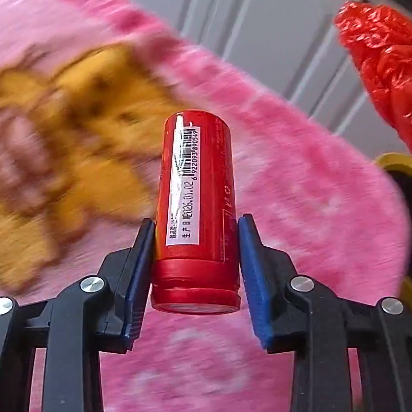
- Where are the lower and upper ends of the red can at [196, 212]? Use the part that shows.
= [193, 315] and [199, 109]
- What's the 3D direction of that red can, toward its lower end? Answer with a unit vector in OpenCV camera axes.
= [-0.01, 0.88, -0.48]
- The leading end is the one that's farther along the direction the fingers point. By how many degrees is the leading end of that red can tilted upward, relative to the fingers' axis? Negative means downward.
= 37
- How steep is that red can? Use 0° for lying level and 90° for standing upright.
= 4°
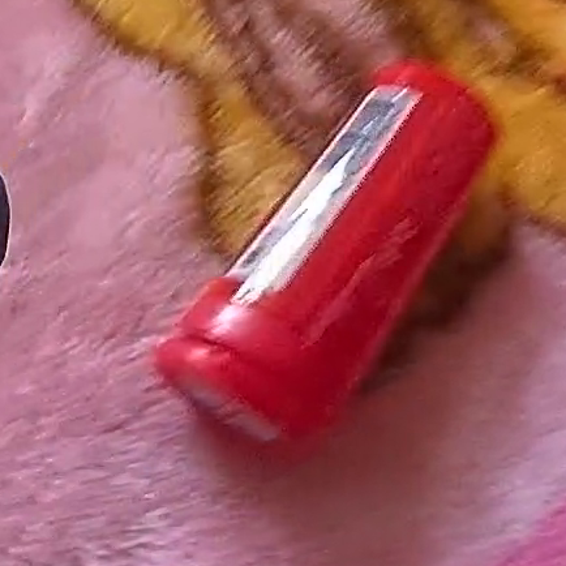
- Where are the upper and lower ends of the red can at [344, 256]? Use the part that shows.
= [457, 79] and [225, 428]
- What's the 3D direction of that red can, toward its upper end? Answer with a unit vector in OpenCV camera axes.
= [0.52, -0.75, 0.40]
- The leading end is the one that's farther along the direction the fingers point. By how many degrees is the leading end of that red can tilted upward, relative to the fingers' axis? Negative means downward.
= 22
